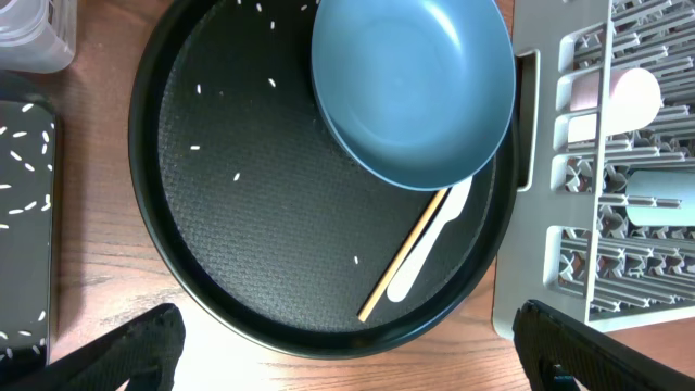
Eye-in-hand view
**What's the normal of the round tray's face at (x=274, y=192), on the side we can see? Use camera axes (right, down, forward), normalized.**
[0.41, 0.03, -0.91]

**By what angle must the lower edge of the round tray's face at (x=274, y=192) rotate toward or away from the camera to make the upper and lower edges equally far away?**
turn it toward the camera by 1°

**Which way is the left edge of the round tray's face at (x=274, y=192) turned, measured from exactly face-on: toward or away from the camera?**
toward

